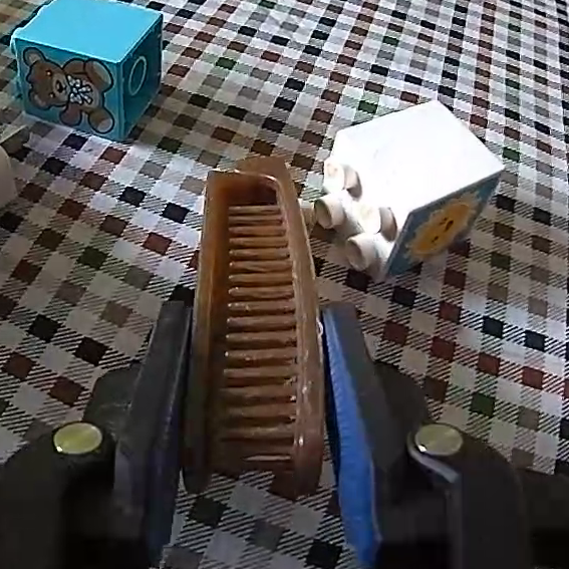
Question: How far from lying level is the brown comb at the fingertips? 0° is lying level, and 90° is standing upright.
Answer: 9°.

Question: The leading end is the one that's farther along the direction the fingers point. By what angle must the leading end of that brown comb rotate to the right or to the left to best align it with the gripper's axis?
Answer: 0°.

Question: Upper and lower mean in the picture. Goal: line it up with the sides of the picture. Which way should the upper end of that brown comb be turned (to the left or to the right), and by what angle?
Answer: Turn it to the right by 1°.

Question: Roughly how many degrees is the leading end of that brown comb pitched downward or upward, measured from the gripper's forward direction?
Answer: Upward by 22°.

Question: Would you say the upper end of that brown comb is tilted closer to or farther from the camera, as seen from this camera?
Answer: Farther from the camera.

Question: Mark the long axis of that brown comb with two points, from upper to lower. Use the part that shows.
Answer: [252, 159] and [257, 499]

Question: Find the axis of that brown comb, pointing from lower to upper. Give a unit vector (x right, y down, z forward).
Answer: (-0.05, -0.75, 0.66)

